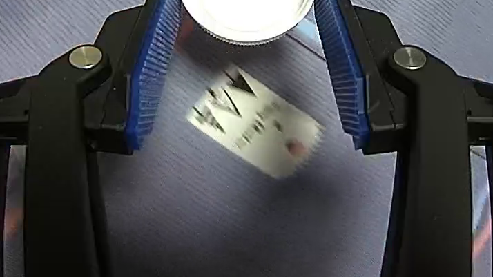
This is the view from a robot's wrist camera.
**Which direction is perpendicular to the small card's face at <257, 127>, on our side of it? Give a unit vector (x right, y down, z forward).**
(0.19, 0.06, -0.98)

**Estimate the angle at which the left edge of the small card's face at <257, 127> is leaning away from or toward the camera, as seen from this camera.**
12° toward the camera

